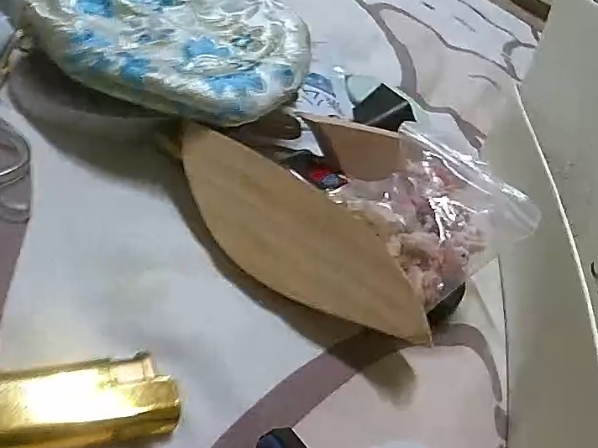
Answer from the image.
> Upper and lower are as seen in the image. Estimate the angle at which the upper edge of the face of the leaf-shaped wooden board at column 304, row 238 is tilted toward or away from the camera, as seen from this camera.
7° away
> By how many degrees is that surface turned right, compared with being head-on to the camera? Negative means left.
-12
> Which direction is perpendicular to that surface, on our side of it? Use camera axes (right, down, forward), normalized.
x=-0.22, y=-0.14, z=-0.96
